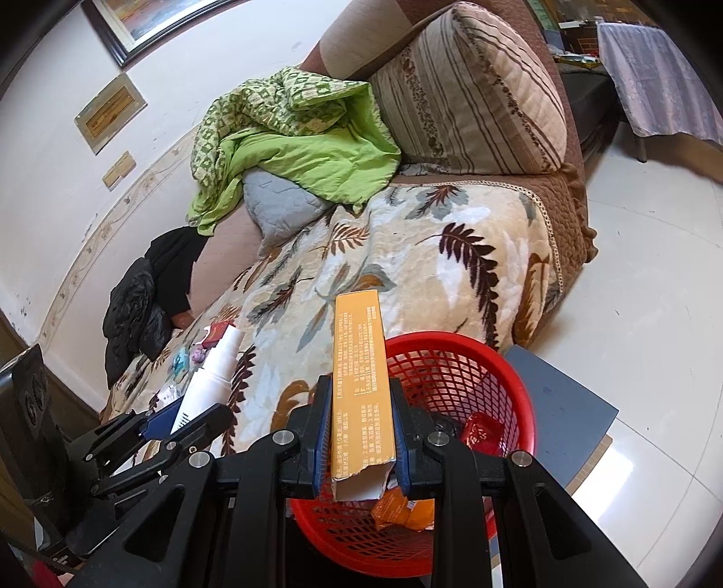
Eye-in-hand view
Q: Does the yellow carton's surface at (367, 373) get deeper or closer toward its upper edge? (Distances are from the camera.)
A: deeper
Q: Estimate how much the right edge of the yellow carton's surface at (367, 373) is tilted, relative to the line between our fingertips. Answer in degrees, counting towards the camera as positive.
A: 8
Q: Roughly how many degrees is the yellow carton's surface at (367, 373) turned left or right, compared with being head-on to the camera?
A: left by 8°
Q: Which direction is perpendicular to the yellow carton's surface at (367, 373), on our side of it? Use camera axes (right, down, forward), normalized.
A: x=-0.12, y=-0.83, z=-0.55
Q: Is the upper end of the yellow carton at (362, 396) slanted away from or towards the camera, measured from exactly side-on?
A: away
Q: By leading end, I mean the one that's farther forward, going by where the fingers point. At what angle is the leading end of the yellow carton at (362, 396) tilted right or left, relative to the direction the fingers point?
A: 0°
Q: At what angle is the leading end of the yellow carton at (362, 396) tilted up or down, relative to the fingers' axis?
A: up by 24°
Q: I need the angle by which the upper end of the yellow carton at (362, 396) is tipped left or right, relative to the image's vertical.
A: left by 1°
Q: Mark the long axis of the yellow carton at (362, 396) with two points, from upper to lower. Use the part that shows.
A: (359, 290) and (365, 501)
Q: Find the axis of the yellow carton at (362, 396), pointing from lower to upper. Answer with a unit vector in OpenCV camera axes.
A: x=-0.02, y=-0.57, z=0.82
